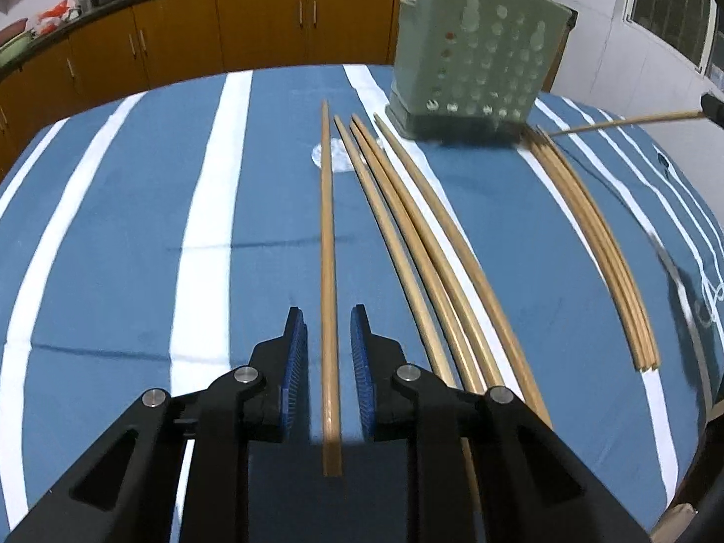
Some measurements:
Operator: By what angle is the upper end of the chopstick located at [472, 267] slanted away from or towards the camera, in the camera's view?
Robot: away by 29°
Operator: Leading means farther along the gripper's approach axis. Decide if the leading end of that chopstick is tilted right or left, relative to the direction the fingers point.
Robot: left
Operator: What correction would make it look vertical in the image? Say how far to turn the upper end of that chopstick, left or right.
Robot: turn it right by 28°
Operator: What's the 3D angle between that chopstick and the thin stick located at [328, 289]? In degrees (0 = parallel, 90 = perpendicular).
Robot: 13°
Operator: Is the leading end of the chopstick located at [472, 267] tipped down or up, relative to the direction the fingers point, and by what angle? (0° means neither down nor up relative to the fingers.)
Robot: up by 37°
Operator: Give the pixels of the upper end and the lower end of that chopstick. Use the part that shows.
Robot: [374, 115] and [544, 429]
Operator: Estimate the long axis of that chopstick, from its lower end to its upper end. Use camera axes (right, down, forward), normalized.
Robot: x=-0.30, y=-0.82, z=0.48
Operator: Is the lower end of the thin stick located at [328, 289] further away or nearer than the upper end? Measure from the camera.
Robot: nearer
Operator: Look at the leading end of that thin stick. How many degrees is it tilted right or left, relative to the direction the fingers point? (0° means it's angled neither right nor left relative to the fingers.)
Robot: left by 1°
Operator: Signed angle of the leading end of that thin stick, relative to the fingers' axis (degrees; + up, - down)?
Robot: 36
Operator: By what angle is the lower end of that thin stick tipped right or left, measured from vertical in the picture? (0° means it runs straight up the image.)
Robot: right by 1°
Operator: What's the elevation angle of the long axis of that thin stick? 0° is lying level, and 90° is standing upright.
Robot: 0°
